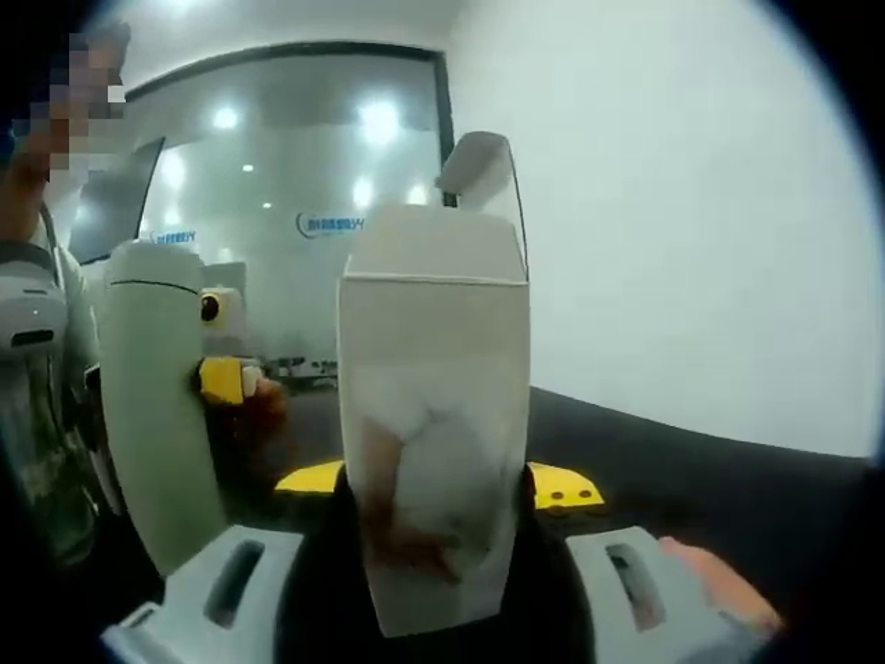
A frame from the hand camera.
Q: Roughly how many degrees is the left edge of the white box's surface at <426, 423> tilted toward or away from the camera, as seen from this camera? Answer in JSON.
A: {"direction": "toward", "degrees": 6}
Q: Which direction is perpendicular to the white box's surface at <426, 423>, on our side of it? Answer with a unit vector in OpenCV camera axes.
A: [0.15, -0.07, -0.99]
